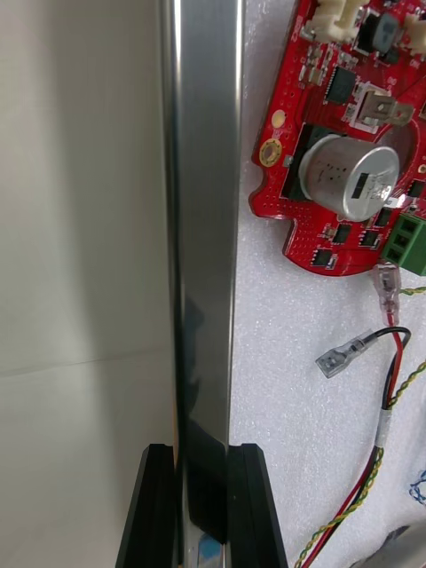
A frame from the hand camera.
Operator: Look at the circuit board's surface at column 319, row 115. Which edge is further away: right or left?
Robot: right
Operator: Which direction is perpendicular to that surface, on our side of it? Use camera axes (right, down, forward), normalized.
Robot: (0.40, 0.38, -0.83)
